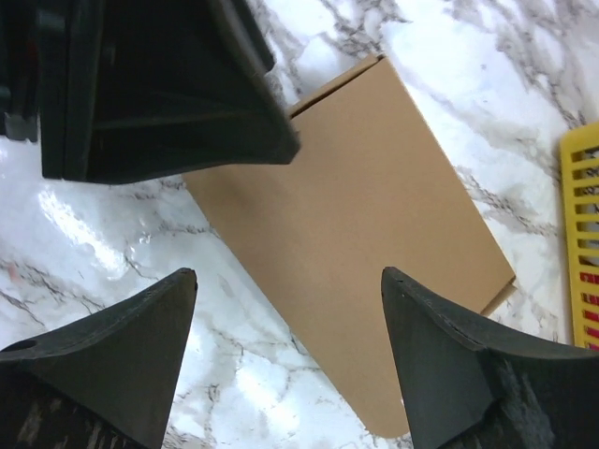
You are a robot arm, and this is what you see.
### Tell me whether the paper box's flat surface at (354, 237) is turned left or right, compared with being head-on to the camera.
right

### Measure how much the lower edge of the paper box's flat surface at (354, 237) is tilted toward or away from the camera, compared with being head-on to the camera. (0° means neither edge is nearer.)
3° away

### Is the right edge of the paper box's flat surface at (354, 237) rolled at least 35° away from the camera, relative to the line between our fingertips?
no

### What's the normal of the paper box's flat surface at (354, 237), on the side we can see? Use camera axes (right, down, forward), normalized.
x=0.28, y=0.01, z=-0.96

